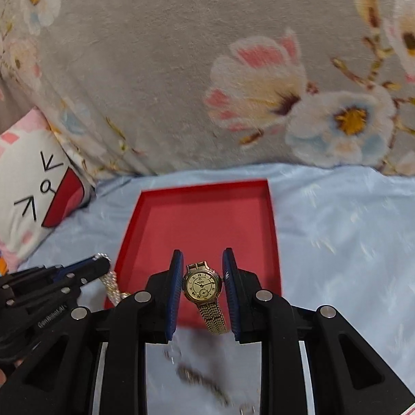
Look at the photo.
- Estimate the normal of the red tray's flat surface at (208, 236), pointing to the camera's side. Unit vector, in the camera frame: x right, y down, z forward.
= x=-0.19, y=-0.64, z=-0.74
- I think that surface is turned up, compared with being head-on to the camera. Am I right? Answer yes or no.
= yes
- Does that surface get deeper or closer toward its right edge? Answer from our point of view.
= closer
